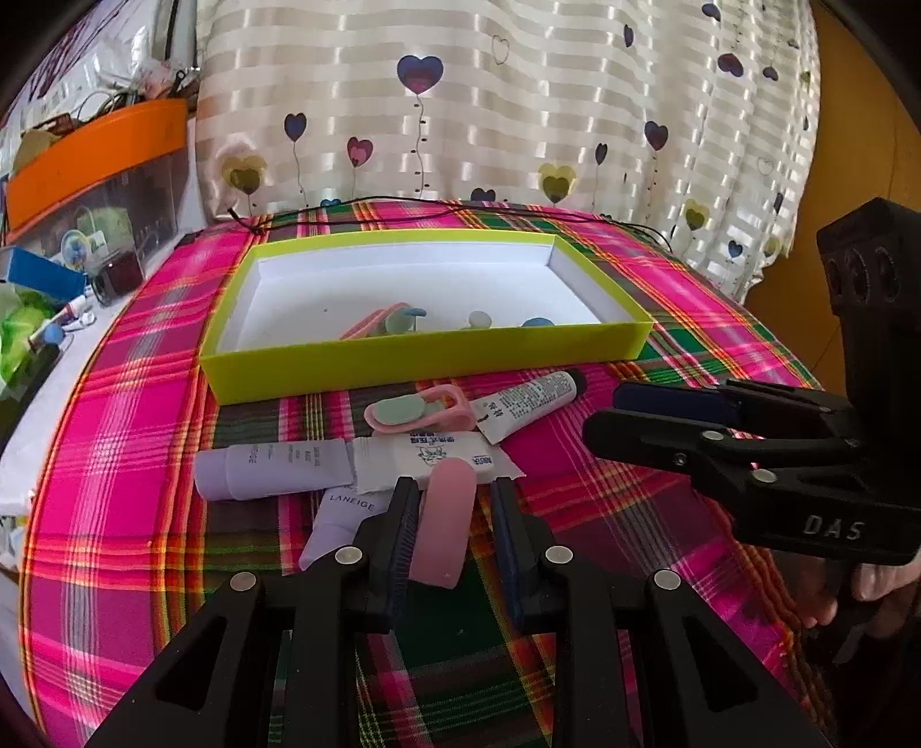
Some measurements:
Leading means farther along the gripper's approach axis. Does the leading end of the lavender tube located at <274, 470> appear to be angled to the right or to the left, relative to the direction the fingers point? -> right
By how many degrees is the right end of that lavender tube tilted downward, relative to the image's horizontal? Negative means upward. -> -7
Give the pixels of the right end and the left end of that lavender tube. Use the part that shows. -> <356, 458> and <194, 479>
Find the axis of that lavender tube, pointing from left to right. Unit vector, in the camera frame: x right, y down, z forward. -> x=0.89, y=-0.08, z=0.45
